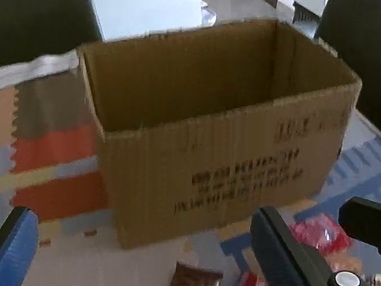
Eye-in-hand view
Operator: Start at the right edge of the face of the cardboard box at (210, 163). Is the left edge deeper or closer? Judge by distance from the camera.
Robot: Closer
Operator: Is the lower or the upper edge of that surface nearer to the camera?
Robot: The upper edge
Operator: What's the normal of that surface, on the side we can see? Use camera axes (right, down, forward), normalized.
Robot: [0.31, 0.66, -0.68]
